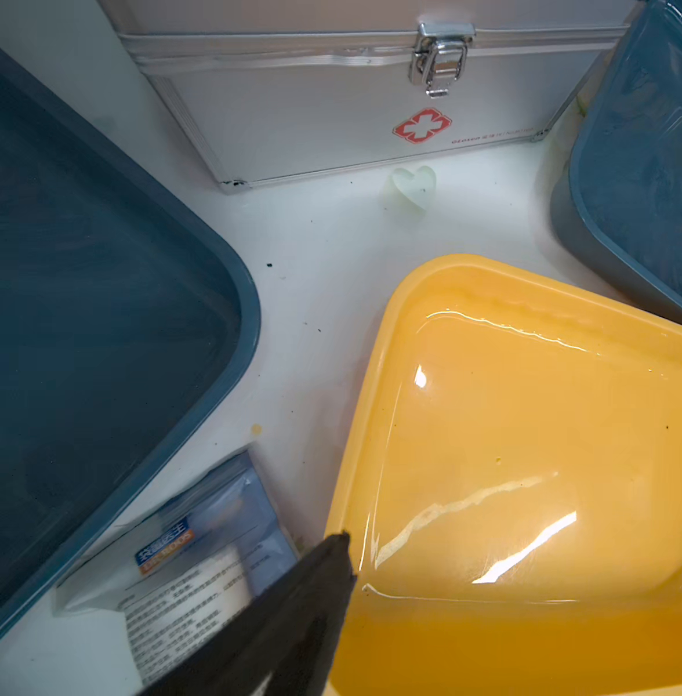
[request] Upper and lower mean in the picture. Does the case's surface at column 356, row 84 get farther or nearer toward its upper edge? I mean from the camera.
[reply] nearer
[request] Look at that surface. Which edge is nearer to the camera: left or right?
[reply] left
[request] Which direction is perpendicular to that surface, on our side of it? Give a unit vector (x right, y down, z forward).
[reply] (0.35, 0.94, -0.07)
